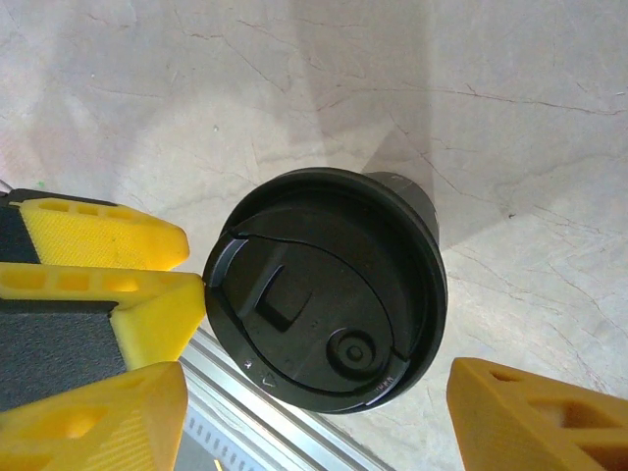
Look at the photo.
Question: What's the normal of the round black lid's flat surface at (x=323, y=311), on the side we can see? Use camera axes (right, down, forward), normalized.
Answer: (-0.37, 0.21, -0.90)

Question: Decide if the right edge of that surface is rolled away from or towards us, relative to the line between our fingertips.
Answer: Towards

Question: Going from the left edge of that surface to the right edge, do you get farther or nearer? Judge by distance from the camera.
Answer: Nearer

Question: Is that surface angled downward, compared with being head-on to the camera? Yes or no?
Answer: Yes

